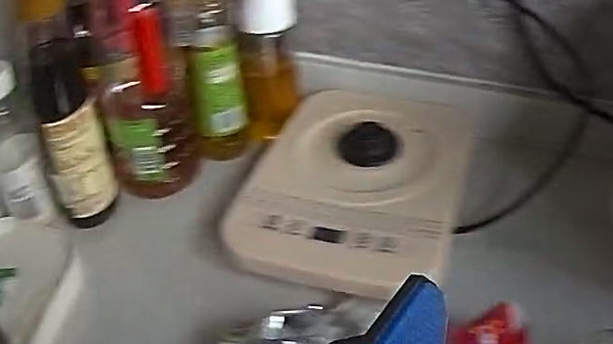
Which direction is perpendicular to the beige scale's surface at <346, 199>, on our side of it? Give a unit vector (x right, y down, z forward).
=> (-0.11, -0.79, -0.61)
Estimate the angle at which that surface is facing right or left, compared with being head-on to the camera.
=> 7° left
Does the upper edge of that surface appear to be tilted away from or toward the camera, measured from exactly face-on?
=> Away from the camera
